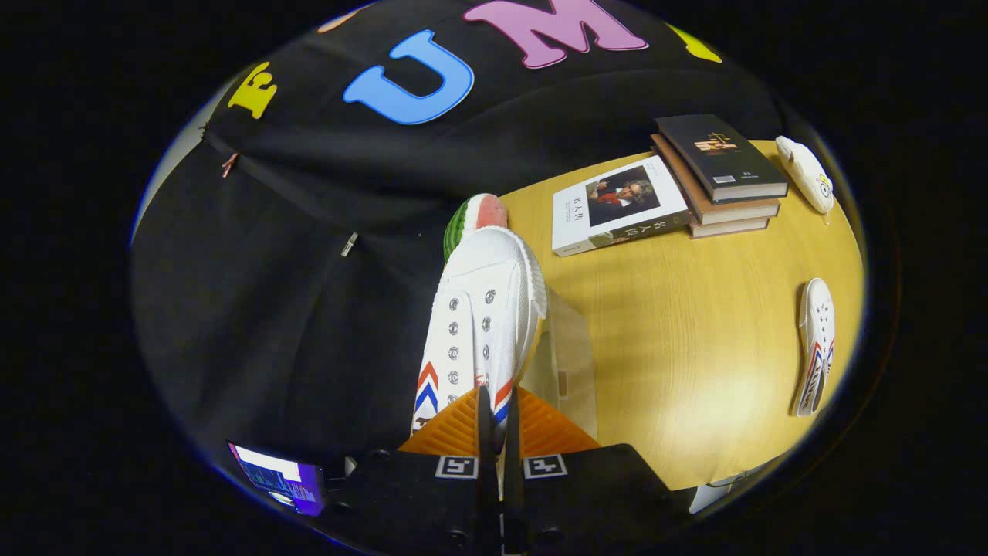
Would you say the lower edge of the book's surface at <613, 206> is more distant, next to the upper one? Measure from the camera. no
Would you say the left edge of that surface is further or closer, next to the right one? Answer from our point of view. further
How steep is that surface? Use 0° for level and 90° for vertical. 8°
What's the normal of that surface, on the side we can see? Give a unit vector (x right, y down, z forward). [-0.73, -0.40, -0.55]
